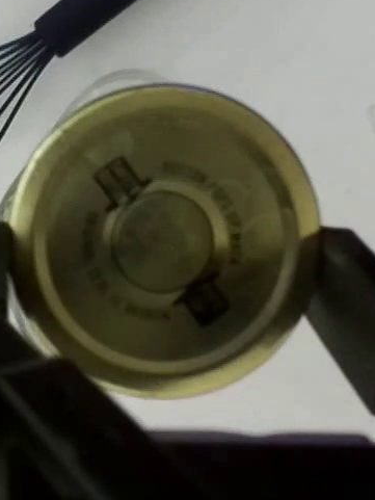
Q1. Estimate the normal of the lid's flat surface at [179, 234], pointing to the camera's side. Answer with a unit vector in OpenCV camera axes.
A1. (0.19, 0.06, -0.98)

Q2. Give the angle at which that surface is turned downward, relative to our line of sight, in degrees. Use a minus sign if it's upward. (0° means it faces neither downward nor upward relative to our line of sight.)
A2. 2

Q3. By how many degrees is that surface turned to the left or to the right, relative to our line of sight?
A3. 11 degrees right

